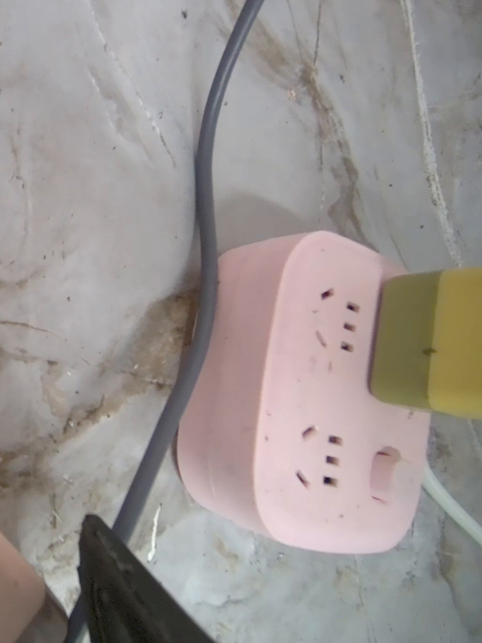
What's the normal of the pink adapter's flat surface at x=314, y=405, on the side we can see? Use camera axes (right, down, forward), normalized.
[0.84, -0.03, -0.55]
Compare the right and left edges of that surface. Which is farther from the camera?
The right edge.
